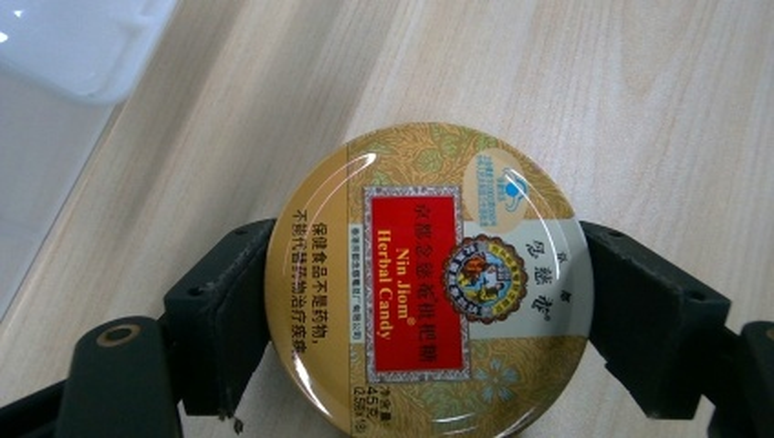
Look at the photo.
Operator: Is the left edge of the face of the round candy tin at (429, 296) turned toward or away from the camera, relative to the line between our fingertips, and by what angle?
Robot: 0 degrees
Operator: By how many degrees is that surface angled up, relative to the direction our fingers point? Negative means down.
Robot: 26
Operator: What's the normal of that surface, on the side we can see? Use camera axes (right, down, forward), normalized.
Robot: [0.01, -0.15, -0.99]
